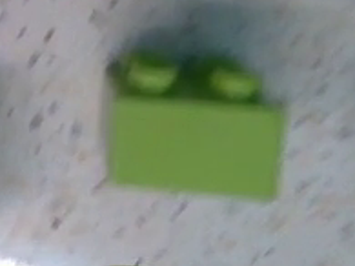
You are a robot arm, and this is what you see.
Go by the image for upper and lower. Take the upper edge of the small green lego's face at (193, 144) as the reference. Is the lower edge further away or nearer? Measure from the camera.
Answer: further away
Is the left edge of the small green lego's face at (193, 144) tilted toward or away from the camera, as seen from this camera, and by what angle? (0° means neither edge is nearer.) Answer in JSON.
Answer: {"direction": "toward", "degrees": 10}
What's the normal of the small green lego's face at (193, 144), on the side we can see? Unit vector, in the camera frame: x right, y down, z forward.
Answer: (0.14, 0.27, -0.95)
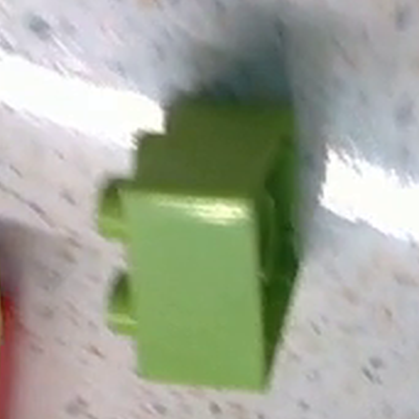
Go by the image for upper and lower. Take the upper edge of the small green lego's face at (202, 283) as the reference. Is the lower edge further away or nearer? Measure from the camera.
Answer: further away
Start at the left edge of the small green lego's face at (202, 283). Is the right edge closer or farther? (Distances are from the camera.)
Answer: closer
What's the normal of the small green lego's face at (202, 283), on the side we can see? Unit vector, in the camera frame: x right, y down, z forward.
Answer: (-0.24, 0.51, -0.83)
